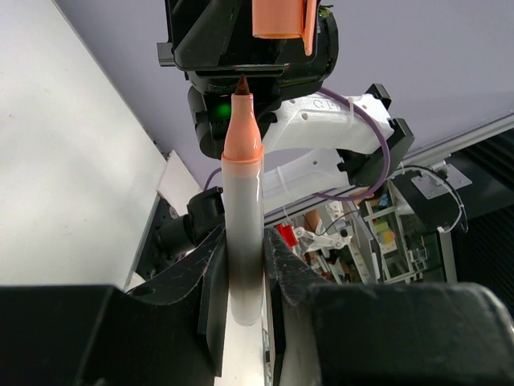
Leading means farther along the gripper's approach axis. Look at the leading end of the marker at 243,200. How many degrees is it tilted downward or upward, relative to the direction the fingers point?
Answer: up by 61 degrees
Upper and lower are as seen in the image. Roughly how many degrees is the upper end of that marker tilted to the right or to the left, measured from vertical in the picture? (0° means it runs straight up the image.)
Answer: left by 1 degree
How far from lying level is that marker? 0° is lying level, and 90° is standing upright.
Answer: 25 degrees
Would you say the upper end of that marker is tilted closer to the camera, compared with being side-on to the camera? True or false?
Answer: true
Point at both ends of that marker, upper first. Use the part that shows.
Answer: 241,75 and 245,325
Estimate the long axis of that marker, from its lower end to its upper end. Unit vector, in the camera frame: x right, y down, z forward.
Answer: (0.00, -0.93, -0.37)
